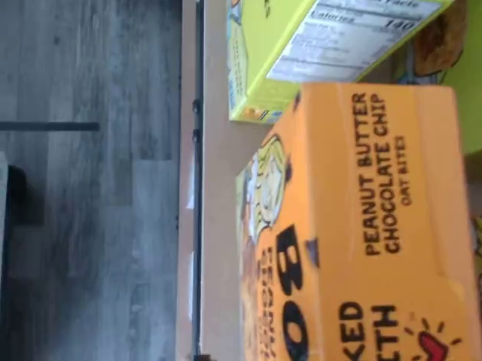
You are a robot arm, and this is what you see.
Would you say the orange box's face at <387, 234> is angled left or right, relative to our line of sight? right
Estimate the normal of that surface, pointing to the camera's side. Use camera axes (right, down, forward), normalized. [0.10, -0.17, -0.98]
